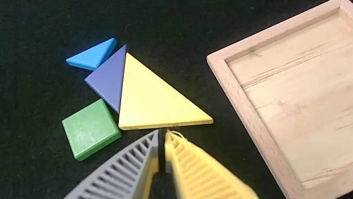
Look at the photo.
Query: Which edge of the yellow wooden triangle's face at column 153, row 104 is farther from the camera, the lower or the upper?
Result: upper
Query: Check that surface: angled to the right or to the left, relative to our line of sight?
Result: left
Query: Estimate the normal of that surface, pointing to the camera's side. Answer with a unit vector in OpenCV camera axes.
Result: (-0.20, -0.43, -0.88)
